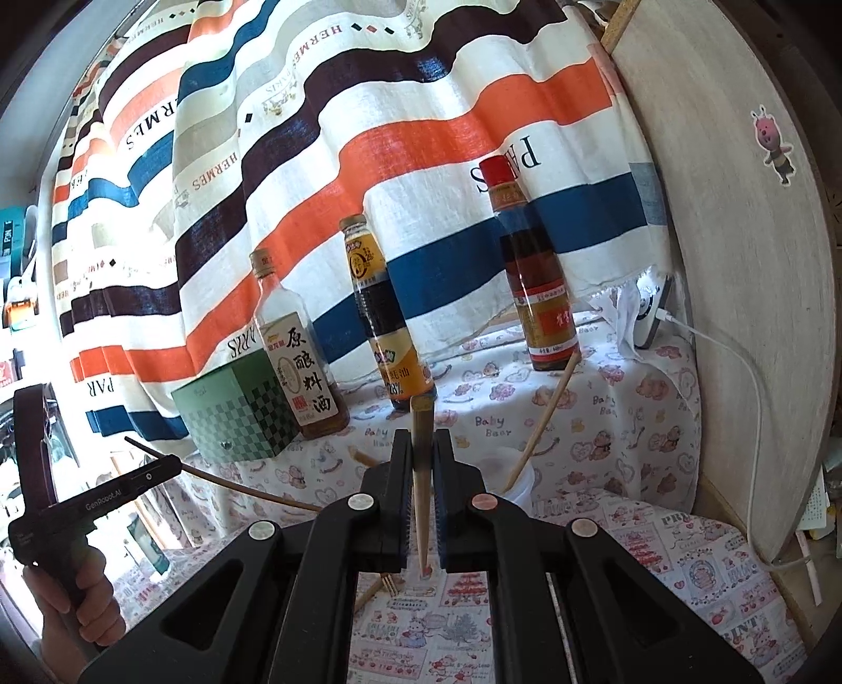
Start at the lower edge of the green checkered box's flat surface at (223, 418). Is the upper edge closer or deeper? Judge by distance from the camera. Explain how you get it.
Normal (right, down, forward): x=-0.16, y=0.27, z=-0.95
Result: closer
